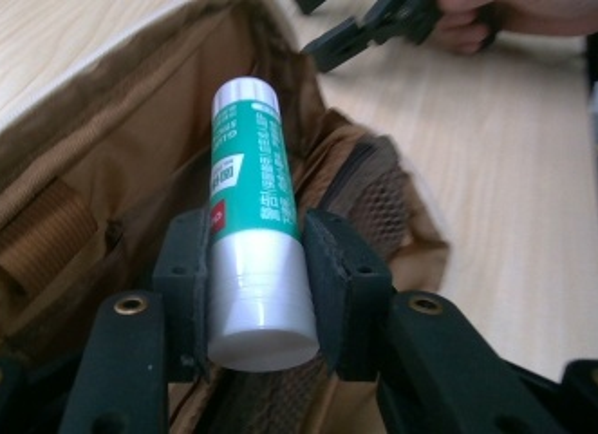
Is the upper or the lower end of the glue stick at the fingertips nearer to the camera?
Lower
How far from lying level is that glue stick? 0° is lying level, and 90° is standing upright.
1 degree
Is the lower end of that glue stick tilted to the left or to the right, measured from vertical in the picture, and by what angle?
Right by 2 degrees
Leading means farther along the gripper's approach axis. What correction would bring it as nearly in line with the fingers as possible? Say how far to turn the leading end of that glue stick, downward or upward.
Turn it down by 39 degrees
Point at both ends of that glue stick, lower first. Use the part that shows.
(259, 371) and (247, 76)
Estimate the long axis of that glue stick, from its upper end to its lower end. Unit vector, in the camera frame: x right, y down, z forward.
(0.10, 0.83, -0.55)
